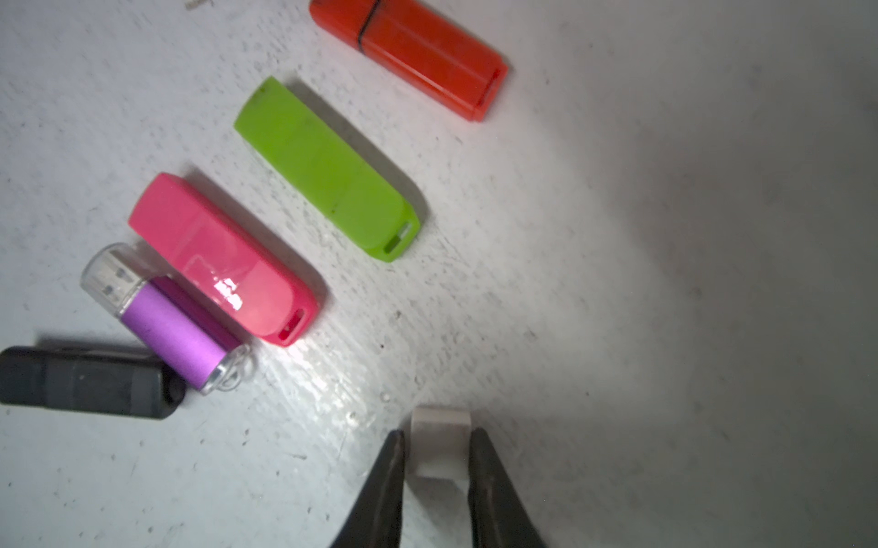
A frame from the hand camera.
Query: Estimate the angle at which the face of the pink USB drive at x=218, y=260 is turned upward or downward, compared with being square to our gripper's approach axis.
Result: 24° upward
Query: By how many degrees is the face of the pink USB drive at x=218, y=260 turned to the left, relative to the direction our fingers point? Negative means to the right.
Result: 1
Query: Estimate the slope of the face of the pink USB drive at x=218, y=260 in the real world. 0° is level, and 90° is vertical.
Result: 1°
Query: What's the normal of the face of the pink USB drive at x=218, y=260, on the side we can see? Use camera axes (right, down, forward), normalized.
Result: [-0.01, 0.05, -1.00]
